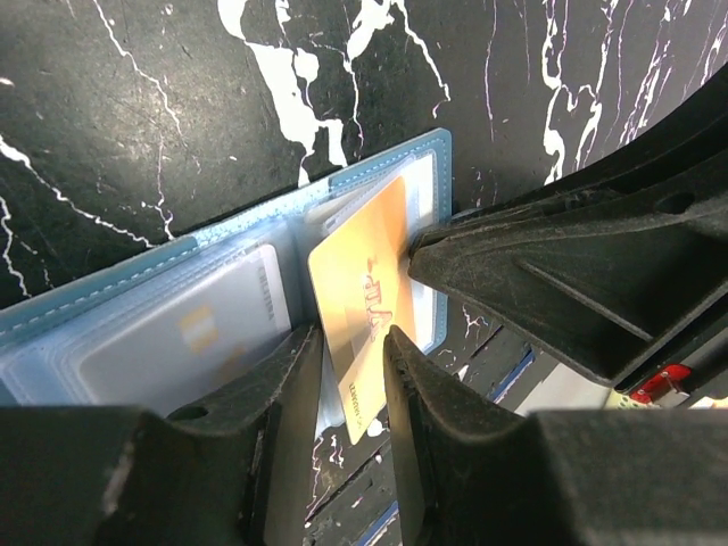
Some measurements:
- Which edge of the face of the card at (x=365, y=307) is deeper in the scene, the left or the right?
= right
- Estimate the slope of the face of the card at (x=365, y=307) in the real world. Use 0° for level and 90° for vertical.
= 12°
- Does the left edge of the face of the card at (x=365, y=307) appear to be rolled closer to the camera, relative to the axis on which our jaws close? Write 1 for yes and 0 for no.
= 1
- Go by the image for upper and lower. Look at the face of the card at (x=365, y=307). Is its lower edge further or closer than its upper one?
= further
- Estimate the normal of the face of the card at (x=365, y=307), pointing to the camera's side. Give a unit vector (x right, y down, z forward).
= x=0.81, y=0.24, z=-0.54
